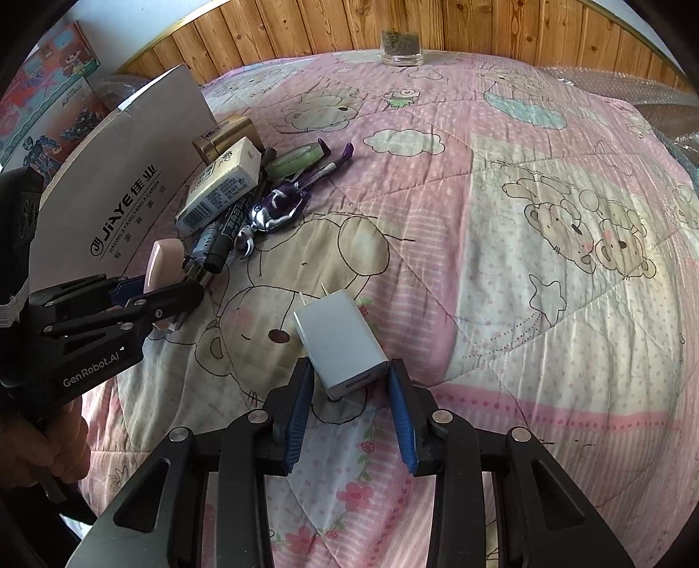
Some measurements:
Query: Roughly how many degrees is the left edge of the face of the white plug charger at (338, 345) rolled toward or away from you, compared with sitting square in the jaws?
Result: Away from me by 5 deg.
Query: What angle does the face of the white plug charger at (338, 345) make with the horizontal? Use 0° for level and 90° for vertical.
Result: 11 deg.
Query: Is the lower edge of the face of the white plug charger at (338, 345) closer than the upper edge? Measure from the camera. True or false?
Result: True.
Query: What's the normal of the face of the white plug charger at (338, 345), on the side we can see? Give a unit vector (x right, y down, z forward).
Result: x=-0.08, y=-0.60, z=-0.80
